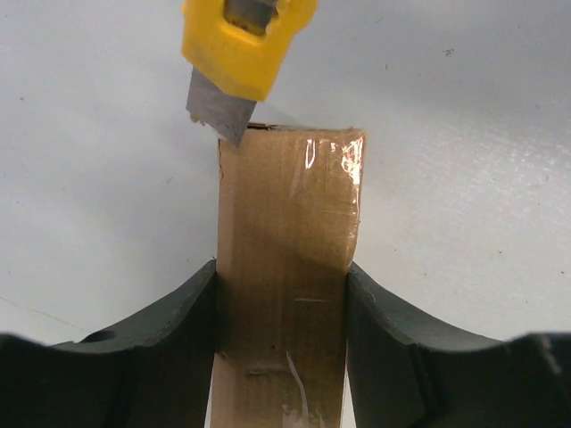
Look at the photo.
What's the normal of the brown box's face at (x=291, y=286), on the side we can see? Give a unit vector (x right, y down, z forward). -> (-0.12, 0.05, -0.99)
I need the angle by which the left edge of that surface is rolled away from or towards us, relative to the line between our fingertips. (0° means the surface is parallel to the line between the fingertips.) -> away by 6 deg
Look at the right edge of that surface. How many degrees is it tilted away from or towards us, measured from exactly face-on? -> towards by 6 deg
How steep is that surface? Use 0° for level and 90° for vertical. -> 6 deg
